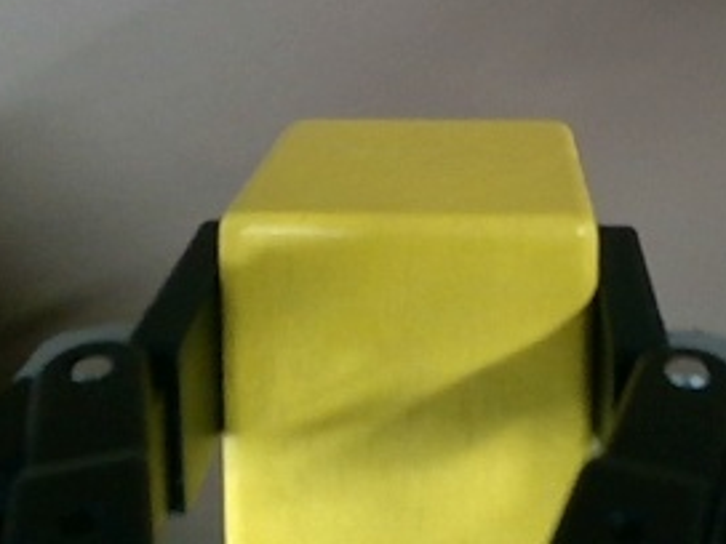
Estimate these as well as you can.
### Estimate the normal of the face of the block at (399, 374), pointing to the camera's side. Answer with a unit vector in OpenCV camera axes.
(-0.13, 0.33, -0.94)

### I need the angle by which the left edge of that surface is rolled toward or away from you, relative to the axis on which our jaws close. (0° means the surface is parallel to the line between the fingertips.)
Away from me by 1°.

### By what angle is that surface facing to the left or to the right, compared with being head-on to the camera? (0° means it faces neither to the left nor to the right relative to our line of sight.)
To the left by 6°.

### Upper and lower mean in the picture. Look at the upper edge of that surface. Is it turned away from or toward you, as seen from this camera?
Toward me.

